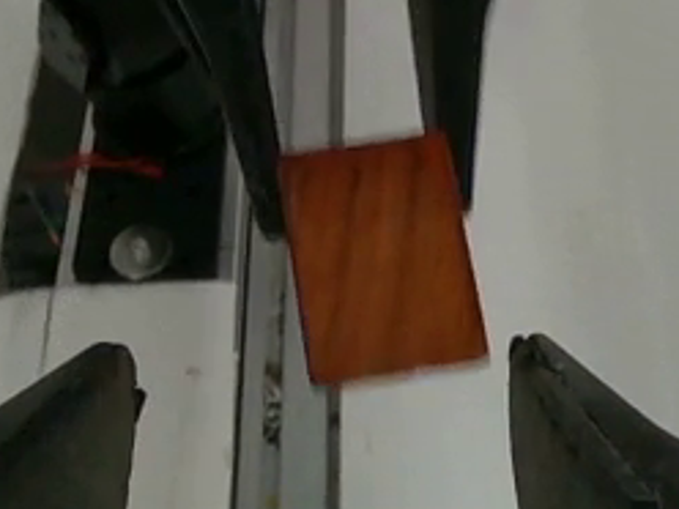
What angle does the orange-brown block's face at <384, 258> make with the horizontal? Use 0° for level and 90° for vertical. 14°.
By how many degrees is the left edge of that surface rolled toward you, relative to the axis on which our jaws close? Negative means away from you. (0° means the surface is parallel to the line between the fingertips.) -4
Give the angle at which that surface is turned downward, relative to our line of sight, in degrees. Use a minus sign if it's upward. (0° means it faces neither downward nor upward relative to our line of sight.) -20
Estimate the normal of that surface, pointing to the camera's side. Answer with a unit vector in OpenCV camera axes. [-0.10, -0.35, -0.93]
